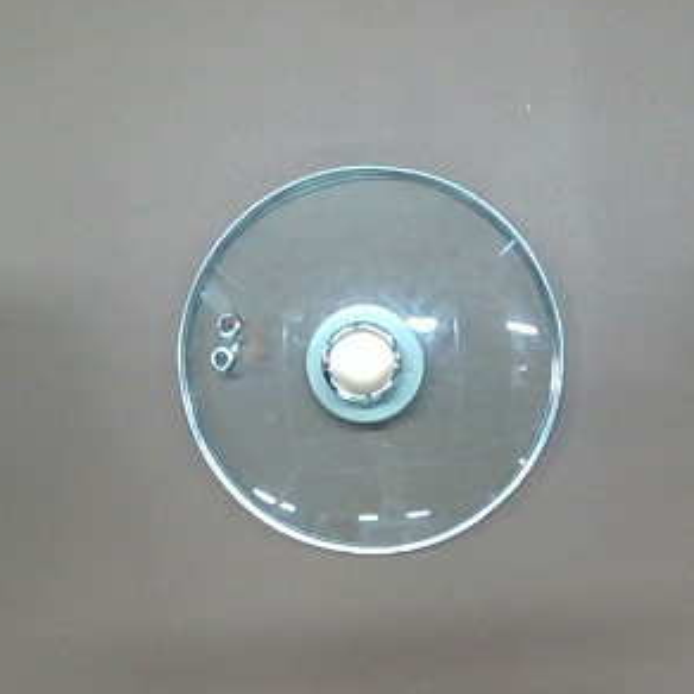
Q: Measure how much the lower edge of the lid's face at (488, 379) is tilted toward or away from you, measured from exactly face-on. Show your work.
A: Normal (right, down, forward): (-0.07, -0.06, -1.00)
Result: toward by 1°
